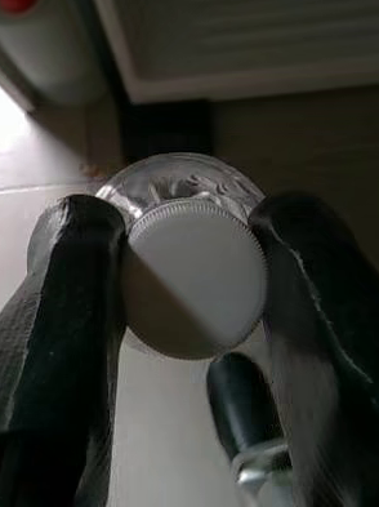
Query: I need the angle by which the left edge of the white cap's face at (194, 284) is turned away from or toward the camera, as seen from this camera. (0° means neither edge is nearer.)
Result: 1° away
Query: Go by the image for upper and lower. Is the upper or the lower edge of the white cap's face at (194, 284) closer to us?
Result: upper
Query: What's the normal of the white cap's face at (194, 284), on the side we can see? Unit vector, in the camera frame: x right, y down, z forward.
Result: x=-0.03, y=0.21, z=-0.98
